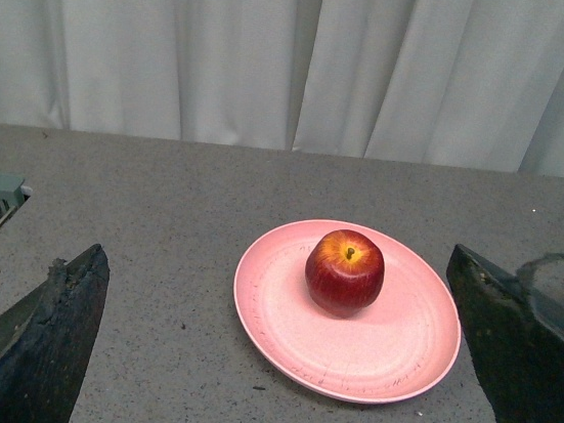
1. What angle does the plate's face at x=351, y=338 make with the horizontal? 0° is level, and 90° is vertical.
4 degrees
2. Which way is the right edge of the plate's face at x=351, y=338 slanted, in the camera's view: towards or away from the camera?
away from the camera
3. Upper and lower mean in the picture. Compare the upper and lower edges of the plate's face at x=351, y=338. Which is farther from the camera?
the upper edge
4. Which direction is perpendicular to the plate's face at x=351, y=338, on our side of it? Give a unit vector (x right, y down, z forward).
(0.11, -0.75, -0.65)
